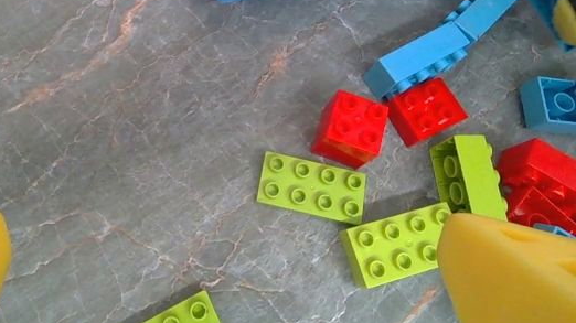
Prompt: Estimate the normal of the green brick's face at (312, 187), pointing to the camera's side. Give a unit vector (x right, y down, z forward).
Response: (0.17, -0.22, -0.96)

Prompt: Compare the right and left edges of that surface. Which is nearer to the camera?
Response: Left

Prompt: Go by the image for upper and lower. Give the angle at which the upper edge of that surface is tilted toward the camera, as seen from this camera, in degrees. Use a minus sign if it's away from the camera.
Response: -10

